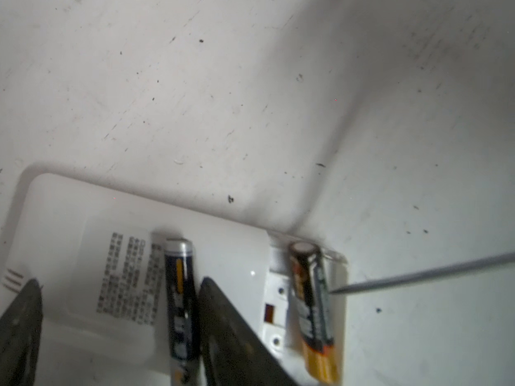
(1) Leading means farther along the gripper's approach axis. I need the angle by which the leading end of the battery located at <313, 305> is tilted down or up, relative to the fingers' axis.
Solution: 54° up
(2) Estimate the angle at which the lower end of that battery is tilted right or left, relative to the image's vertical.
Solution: 8° right
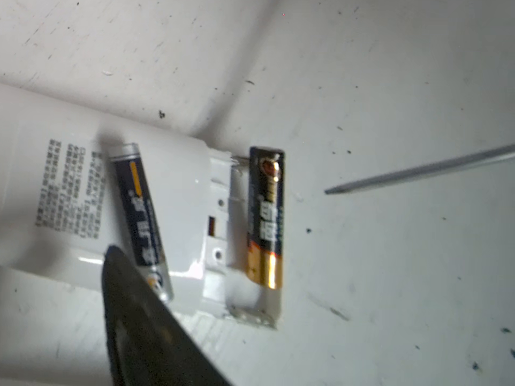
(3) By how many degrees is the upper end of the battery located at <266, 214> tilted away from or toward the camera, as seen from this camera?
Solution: 2° away from the camera
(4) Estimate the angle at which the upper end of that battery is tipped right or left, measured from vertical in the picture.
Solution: 2° right
